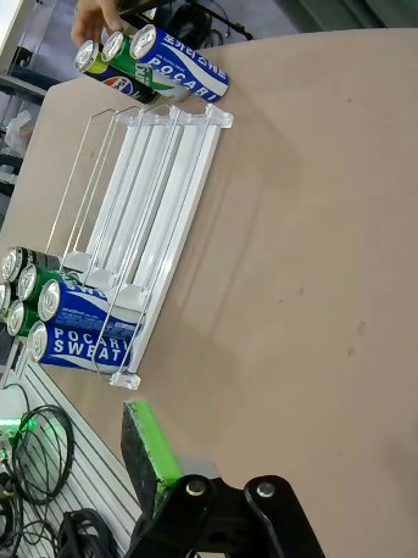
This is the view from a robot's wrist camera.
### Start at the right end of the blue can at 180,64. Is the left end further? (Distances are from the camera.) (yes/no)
No.

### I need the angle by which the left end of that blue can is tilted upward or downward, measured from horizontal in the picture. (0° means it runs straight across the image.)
32° upward.

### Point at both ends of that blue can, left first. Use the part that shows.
134,37 and 224,93

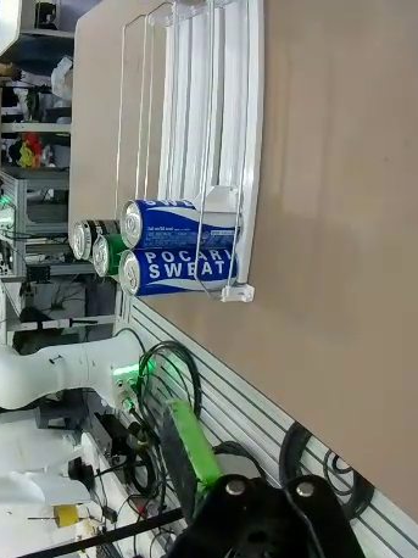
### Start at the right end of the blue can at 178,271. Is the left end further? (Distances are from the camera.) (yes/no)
No.

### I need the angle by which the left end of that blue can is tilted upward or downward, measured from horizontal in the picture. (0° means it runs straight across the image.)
1° downward.

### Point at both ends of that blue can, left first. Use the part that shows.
119,272 and 237,271

